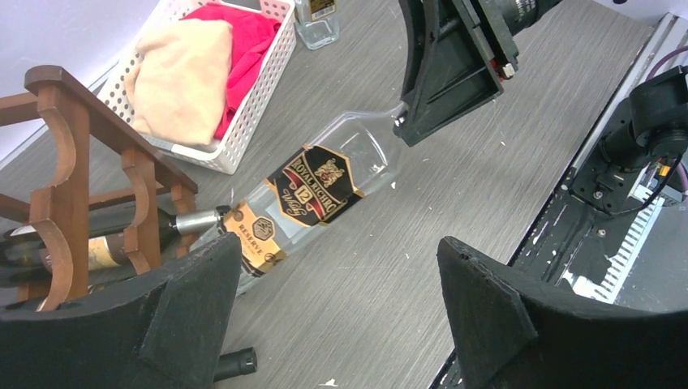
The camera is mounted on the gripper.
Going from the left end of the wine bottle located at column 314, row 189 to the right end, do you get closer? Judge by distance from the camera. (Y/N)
Y
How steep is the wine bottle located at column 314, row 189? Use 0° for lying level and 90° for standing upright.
21 degrees
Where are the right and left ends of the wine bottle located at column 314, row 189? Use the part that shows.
column 408, row 110 and column 217, row 271
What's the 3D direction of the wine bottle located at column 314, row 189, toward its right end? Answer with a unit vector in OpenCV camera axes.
x=0.76, y=-0.63, z=-0.17
